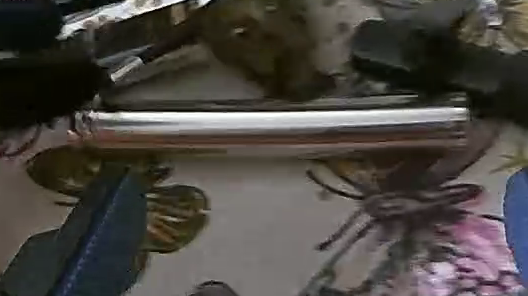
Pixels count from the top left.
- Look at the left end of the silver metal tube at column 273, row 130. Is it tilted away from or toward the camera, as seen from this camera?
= Away
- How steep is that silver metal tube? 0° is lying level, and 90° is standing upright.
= 2°
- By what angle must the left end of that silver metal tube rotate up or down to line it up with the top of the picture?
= Turn it up by 1°
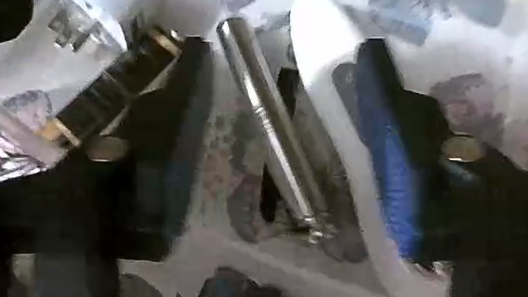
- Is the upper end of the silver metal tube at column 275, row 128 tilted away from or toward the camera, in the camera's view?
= Away
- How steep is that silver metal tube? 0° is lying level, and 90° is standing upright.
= 5°
